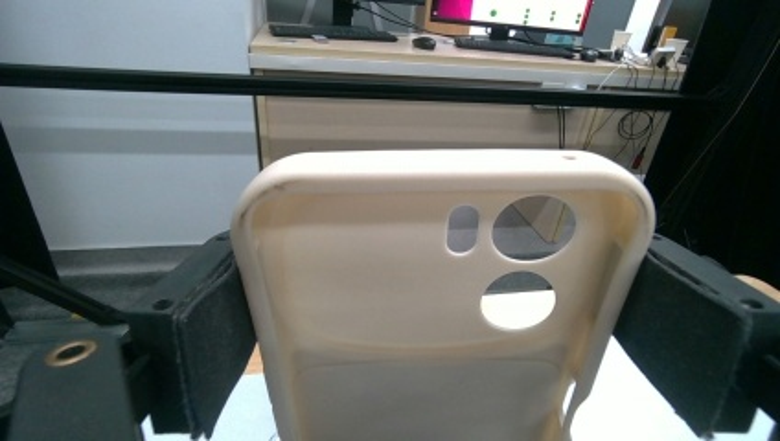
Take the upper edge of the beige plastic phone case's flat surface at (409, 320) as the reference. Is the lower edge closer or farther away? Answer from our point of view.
farther away

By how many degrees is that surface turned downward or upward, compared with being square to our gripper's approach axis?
downward by 5 degrees

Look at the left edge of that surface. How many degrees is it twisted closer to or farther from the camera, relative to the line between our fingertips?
closer to the camera by 4 degrees

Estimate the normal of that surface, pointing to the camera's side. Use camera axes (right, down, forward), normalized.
[0.06, 0.40, -0.91]

